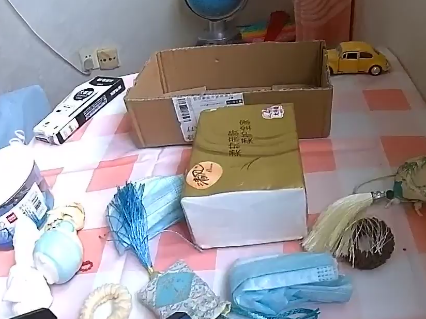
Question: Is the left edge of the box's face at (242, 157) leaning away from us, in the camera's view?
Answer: yes

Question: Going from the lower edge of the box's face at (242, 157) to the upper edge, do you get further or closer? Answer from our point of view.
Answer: further

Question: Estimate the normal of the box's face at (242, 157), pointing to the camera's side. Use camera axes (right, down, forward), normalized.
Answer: (-0.18, -0.78, -0.60)

